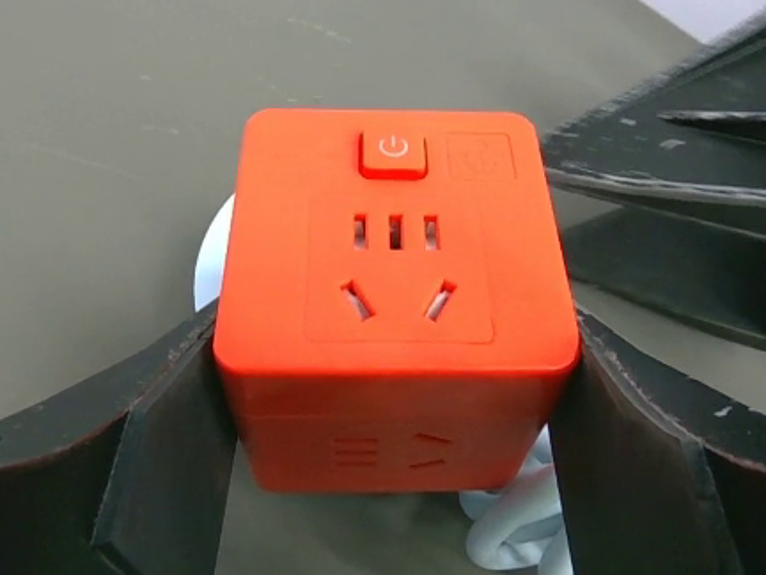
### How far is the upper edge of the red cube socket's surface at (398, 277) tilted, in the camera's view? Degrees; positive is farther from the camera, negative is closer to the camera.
30

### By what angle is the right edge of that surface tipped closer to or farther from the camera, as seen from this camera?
farther from the camera by 4 deg

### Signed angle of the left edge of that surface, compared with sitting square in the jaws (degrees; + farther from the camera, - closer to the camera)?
-4

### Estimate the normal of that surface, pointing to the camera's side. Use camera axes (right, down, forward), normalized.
[0.04, -0.48, -0.87]

